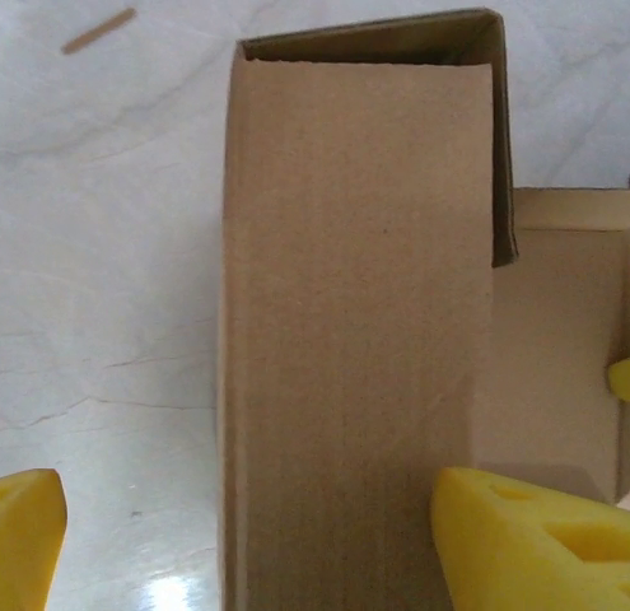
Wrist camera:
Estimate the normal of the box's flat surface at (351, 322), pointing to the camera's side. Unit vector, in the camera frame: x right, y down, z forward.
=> (0.20, -0.02, -0.98)
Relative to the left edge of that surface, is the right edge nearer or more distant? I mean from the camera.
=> More distant
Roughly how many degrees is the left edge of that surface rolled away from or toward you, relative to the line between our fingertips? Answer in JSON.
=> {"direction": "toward", "degrees": 4}
